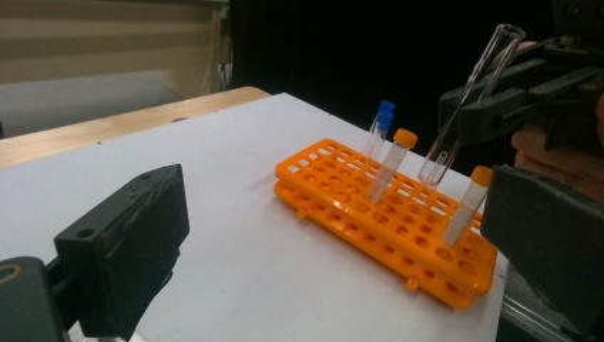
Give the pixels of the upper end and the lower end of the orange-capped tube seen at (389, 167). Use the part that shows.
(409, 131) and (370, 201)
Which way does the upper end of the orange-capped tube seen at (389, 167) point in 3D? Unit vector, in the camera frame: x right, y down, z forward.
[0.31, -0.81, -0.49]
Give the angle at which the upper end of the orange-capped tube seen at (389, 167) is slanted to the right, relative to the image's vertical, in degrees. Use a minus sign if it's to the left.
29
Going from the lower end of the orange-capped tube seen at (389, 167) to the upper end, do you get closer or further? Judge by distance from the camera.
Closer.
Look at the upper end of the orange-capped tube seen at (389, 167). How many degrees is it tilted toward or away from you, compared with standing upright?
5 degrees away from me.
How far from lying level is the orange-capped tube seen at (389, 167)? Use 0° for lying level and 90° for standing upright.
82 degrees.
